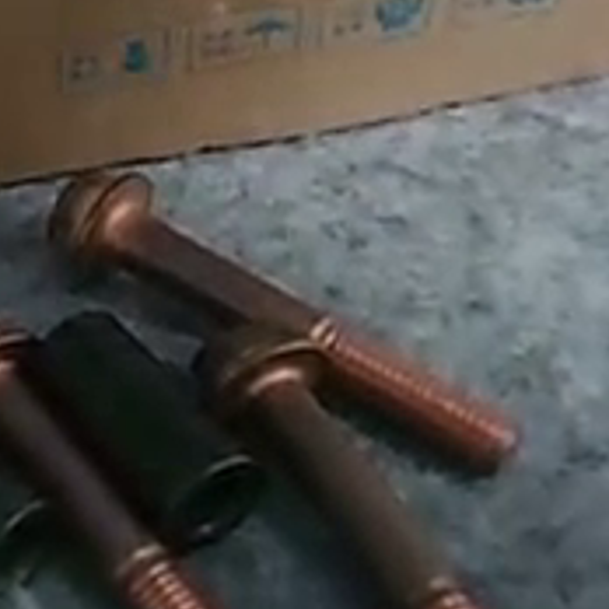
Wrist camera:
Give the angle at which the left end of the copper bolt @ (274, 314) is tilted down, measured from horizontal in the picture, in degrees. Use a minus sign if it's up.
-30
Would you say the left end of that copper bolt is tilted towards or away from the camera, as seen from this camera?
Away from the camera
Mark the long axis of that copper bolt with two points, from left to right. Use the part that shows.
(63, 191) and (511, 453)
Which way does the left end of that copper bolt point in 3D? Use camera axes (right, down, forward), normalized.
(-0.82, -0.50, 0.28)
